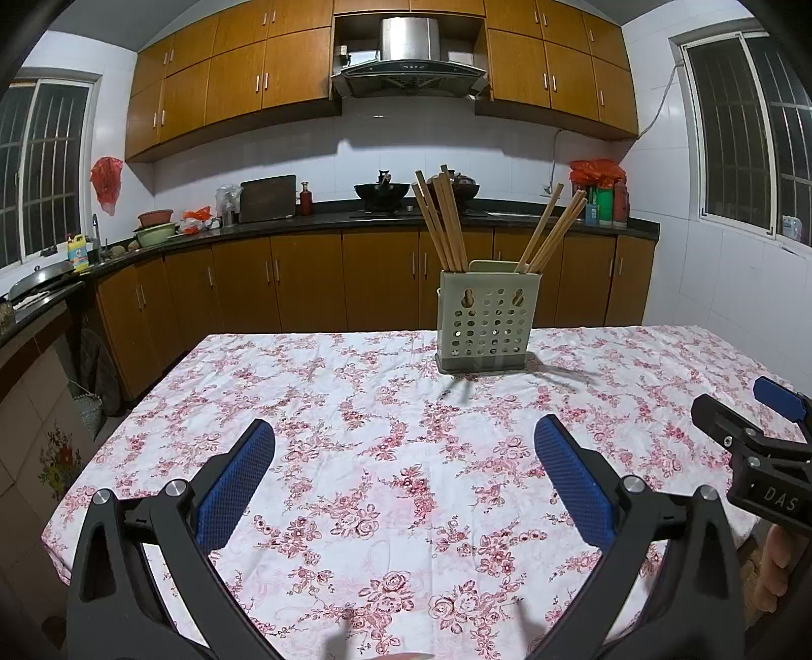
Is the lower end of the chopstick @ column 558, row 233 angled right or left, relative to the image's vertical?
Left.
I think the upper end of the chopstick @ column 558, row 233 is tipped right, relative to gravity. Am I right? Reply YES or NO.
YES
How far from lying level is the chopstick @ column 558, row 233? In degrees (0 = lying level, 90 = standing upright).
62 degrees.
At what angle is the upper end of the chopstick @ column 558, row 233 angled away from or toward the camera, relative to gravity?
1 degree toward the camera.
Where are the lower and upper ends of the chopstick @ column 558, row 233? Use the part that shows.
column 531, row 274 and column 584, row 192
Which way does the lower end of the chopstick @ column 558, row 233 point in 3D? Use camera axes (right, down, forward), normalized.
x=-0.41, y=0.72, z=0.56
